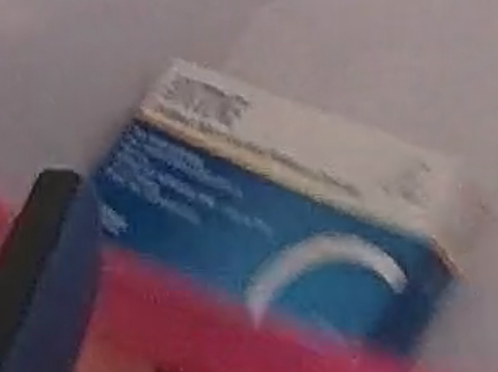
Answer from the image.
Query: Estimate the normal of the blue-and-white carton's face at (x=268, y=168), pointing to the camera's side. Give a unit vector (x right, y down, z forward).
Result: (-0.45, -0.49, -0.75)
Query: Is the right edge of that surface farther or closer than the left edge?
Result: Closer.
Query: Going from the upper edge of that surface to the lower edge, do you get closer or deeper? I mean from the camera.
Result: Closer.
